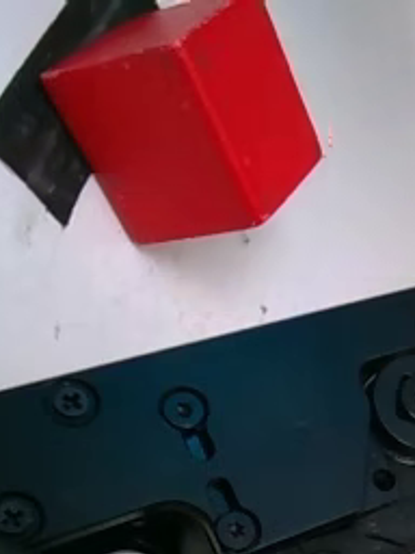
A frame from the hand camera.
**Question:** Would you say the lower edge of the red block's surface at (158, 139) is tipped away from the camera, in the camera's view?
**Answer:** Yes

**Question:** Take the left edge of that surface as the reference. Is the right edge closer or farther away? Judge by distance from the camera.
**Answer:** Closer

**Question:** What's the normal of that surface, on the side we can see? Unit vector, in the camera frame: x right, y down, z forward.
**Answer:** [-0.46, 0.55, -0.69]

